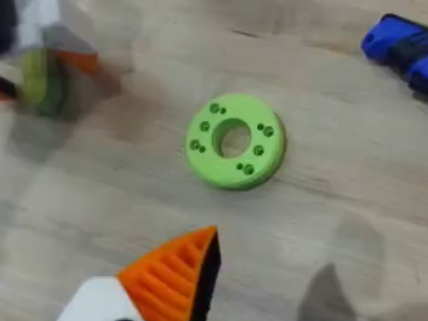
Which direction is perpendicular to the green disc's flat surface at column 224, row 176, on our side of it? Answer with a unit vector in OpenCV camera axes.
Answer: x=-0.36, y=-0.30, z=-0.88
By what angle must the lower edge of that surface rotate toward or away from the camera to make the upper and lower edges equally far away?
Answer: turn it away from the camera by 17°
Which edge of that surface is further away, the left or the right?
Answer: left
